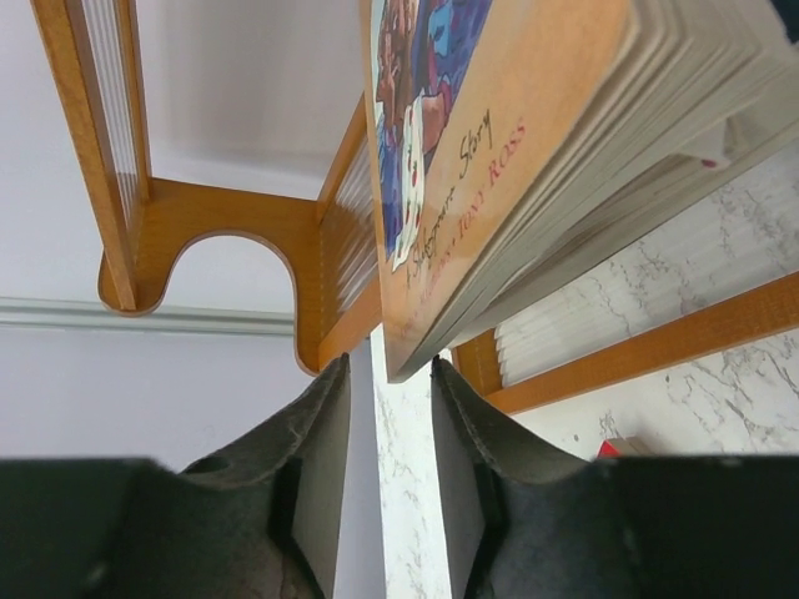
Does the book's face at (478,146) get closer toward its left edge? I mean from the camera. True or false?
False
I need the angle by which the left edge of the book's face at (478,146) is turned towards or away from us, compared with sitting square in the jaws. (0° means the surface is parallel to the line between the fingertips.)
Away by 74 deg
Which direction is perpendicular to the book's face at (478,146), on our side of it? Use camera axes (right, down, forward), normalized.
[-0.96, -0.01, -0.28]
